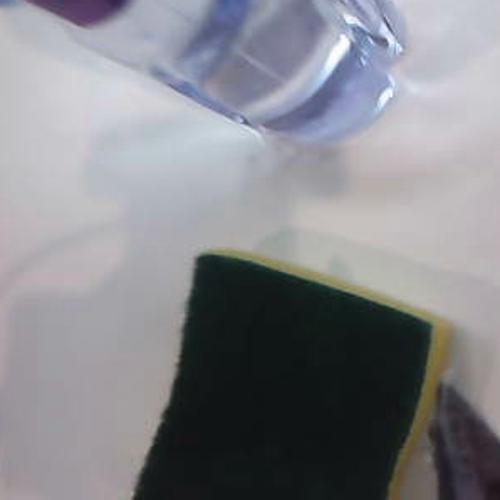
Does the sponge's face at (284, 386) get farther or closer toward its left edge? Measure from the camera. farther
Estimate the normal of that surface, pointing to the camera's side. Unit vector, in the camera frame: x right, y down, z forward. [-0.39, 0.01, -0.92]
